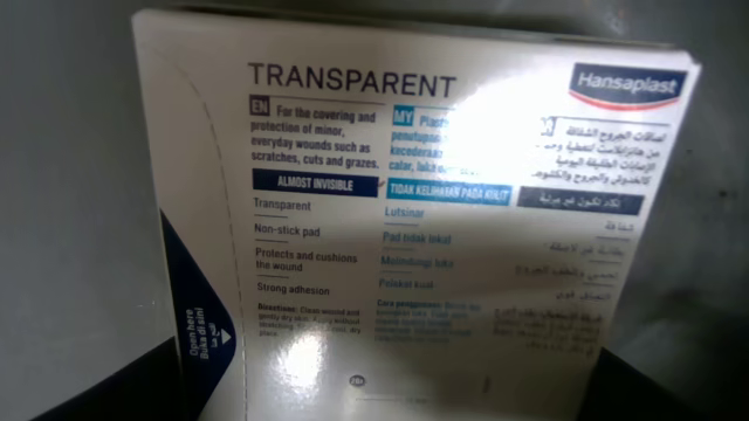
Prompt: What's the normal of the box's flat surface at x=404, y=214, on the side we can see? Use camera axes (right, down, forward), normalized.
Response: [-0.01, 0.32, -0.95]

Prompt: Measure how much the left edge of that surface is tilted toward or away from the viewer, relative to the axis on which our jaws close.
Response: 0°

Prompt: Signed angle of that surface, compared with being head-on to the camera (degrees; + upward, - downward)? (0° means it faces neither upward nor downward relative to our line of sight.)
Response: -19

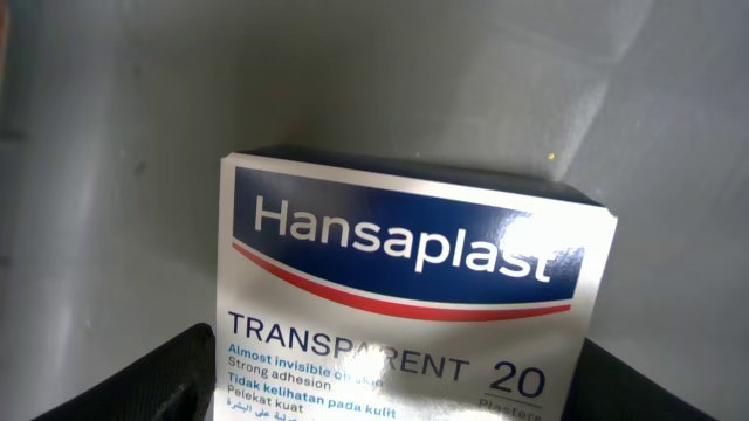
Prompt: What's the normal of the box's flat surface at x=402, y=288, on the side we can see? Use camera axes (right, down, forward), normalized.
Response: [-0.13, 0.21, -0.97]

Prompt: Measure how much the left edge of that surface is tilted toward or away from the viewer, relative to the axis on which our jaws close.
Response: 7° away

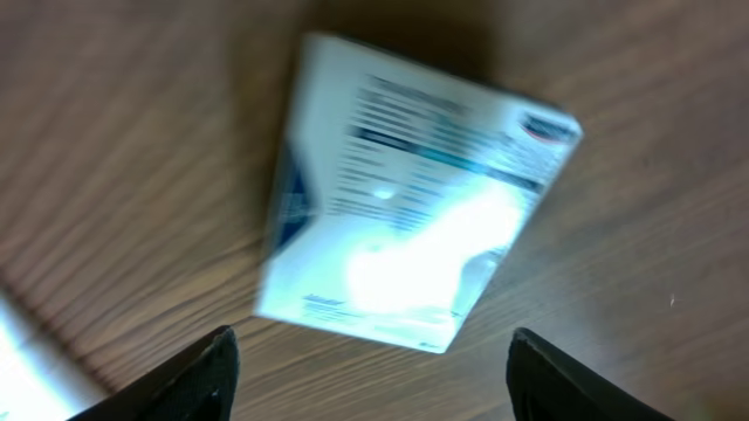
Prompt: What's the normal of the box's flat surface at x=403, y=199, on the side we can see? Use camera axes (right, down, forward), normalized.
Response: [0.01, 0.50, -0.87]

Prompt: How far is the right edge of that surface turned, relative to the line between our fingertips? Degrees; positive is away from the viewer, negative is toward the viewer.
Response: 0

